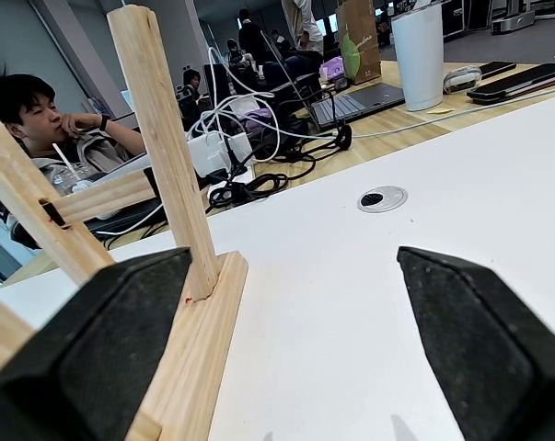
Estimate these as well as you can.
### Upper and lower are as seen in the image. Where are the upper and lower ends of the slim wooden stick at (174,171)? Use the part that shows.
(127,5) and (211,295)

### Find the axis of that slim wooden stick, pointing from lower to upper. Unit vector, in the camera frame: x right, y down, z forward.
x=-0.15, y=-0.94, z=-0.31

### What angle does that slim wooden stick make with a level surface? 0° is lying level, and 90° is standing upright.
75 degrees

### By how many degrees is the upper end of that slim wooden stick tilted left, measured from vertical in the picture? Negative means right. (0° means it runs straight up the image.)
16

